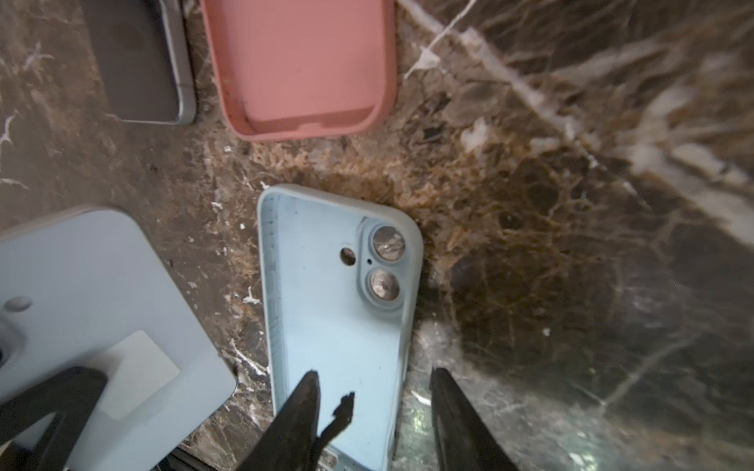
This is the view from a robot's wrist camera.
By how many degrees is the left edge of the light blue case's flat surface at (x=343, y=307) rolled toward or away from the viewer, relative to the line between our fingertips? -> away from the viewer by 25 degrees
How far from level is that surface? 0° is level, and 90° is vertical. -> 2 degrees
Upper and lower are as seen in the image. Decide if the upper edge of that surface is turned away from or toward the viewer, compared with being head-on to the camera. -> toward the viewer
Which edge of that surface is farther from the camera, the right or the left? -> the left edge
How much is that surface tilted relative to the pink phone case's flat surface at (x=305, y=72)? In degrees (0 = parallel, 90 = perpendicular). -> 2 degrees
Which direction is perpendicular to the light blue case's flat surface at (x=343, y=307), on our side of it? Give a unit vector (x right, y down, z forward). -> (-0.41, 0.32, -0.86)
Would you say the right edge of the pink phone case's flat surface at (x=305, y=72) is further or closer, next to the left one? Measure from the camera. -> closer
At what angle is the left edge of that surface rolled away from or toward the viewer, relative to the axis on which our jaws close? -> away from the viewer by 26 degrees
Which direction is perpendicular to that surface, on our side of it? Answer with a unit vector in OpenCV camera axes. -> (-0.43, 0.32, -0.84)
